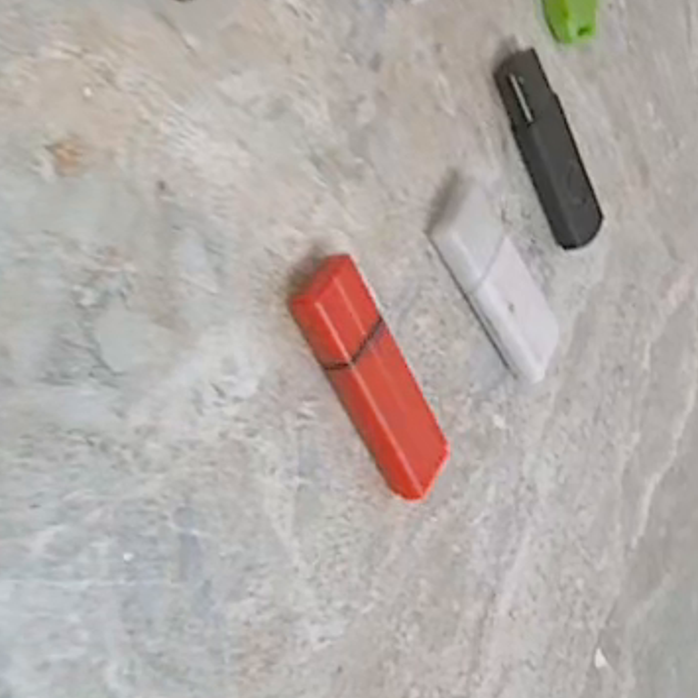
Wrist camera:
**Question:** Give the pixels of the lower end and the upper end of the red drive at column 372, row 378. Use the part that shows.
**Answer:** column 433, row 489 and column 312, row 267

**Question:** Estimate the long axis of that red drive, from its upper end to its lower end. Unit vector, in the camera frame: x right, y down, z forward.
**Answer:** (0.45, 0.76, 0.47)

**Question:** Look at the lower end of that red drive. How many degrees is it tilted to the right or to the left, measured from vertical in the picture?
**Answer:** 29 degrees right

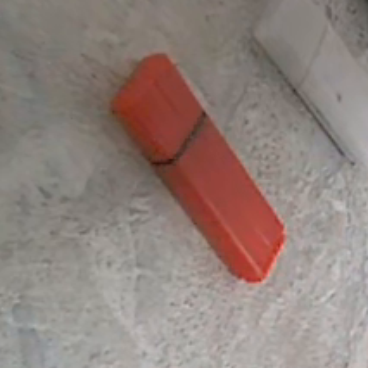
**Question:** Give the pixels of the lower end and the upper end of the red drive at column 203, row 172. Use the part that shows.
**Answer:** column 271, row 273 and column 133, row 68

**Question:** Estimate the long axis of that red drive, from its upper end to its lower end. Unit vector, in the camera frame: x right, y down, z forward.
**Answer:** (0.52, 0.73, 0.44)

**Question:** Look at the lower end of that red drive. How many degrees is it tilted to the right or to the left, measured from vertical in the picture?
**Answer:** 34 degrees right

